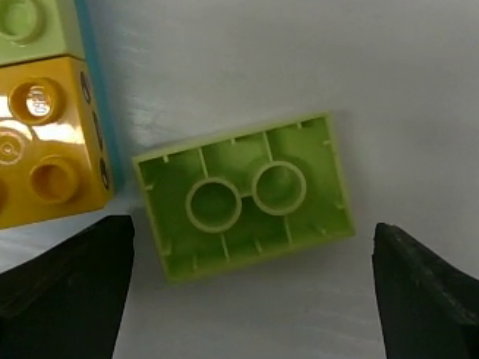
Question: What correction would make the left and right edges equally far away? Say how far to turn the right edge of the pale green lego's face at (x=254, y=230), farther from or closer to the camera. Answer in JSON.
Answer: {"turn": "closer", "degrees": 5}

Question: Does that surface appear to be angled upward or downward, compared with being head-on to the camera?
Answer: down

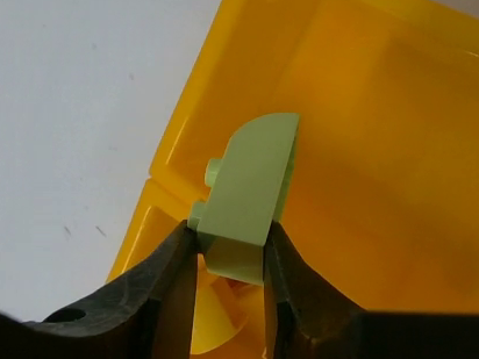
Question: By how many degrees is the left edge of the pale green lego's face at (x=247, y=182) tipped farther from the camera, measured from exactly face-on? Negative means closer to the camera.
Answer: 6

